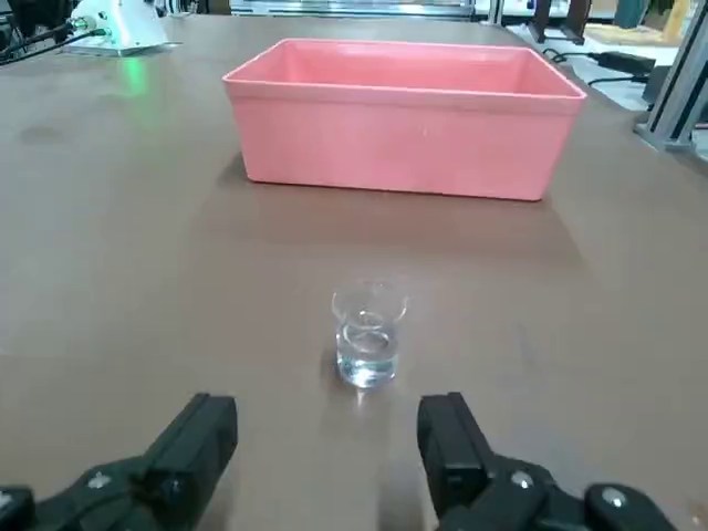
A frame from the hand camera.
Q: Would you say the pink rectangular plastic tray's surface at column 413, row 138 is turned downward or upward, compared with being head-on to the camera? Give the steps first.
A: Normal (right, down, forward): [-0.12, 0.66, -0.74]
Result: Down
